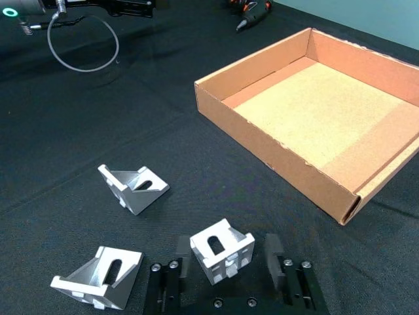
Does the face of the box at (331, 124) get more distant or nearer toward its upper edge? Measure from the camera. more distant
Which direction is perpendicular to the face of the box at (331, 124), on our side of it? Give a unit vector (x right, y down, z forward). [-0.05, -0.65, -0.75]
